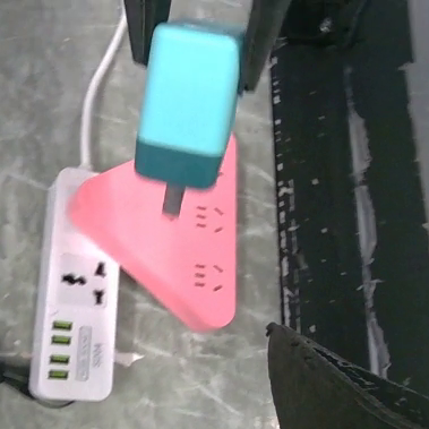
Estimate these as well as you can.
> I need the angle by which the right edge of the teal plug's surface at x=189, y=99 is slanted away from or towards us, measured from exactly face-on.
8 deg towards us
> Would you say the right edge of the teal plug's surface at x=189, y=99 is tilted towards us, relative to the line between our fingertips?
Yes
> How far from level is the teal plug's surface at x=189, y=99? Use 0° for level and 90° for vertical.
43 deg
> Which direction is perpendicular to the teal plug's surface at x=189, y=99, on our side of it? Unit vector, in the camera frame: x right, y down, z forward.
[-0.09, 0.34, -0.94]
